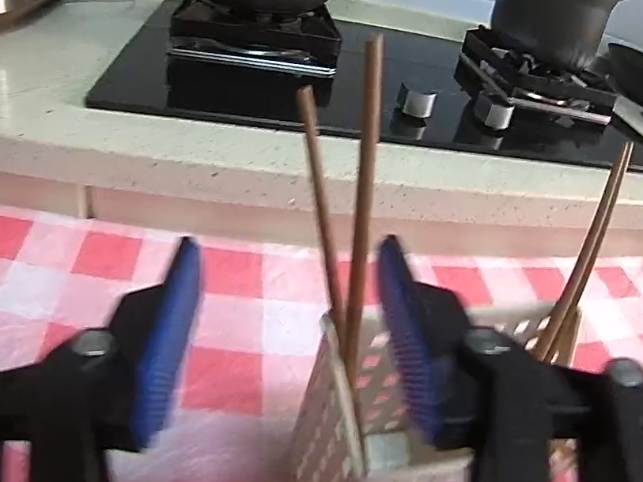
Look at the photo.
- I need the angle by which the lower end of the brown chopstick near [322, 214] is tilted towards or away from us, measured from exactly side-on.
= 9 degrees away
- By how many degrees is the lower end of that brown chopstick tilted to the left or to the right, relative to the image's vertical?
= 8 degrees right
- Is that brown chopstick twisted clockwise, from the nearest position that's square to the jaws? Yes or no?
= No
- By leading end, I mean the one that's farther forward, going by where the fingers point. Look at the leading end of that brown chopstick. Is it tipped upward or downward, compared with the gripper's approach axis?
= Up
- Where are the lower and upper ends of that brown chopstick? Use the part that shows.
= [341, 341] and [303, 86]
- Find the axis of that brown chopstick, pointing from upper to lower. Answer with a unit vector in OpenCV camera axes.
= x=0.15, y=0.97, z=0.20
